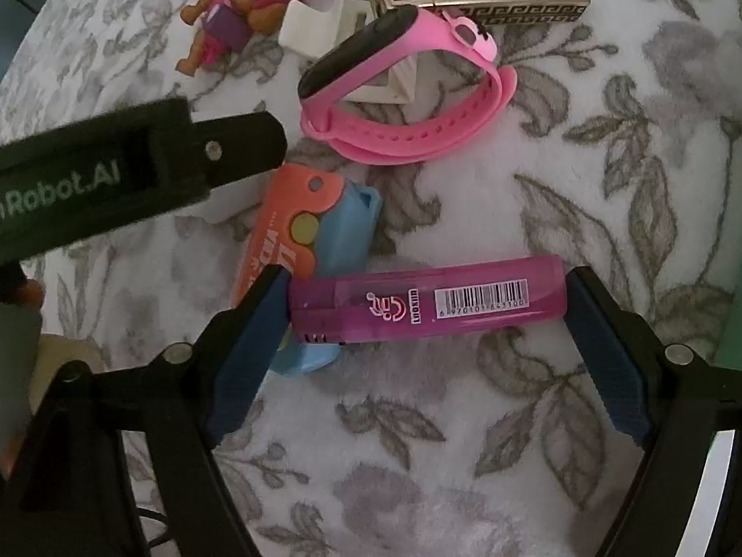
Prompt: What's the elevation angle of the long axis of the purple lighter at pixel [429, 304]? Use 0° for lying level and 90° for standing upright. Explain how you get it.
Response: Ends: right [568, 283]; left [288, 313]
Axis, left to right (right, down, forward): [0.98, -0.09, -0.16]
Up: [-0.39, -0.08, -0.92]
Result: 14 deg

